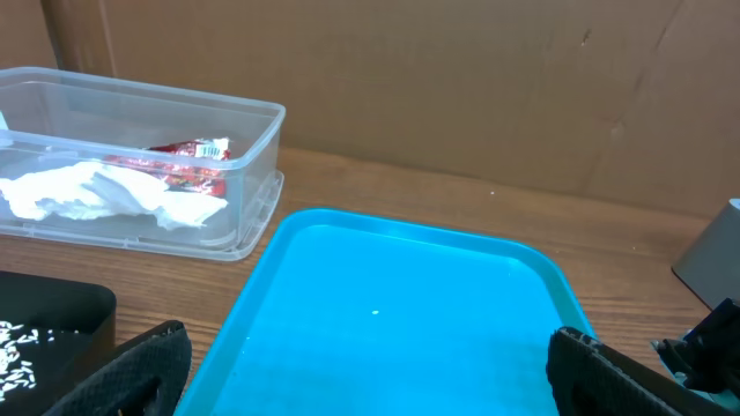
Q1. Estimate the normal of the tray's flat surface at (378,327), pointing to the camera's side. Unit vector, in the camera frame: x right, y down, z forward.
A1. (0.15, -0.85, -0.51)

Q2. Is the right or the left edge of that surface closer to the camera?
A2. Left.

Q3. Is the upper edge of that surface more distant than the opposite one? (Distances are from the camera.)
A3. Yes.

